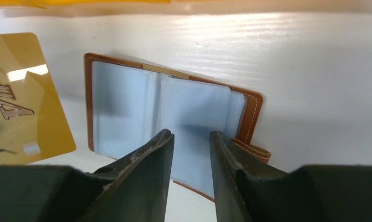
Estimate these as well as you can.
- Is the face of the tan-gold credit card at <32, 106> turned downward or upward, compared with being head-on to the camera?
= Downward
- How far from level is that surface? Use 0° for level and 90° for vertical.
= 52°
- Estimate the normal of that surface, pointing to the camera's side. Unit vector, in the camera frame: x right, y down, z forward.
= [0.45, 0.28, -0.85]
